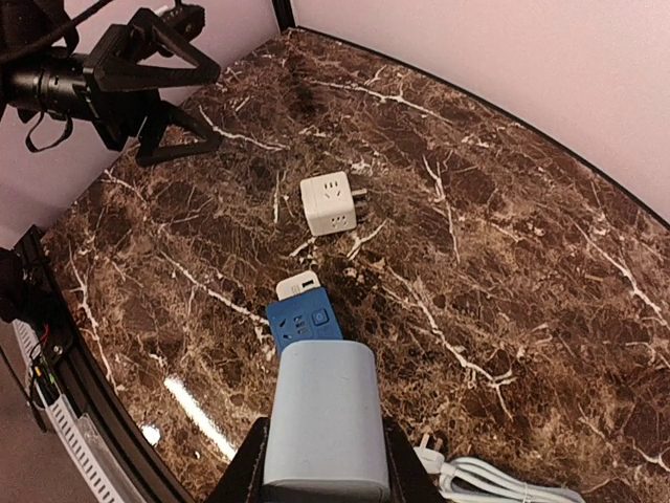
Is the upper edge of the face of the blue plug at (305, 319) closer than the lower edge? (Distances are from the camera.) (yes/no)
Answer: No
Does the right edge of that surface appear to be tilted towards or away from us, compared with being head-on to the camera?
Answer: Towards
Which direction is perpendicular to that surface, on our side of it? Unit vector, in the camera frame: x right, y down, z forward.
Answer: x=-0.10, y=-0.47, z=-0.88
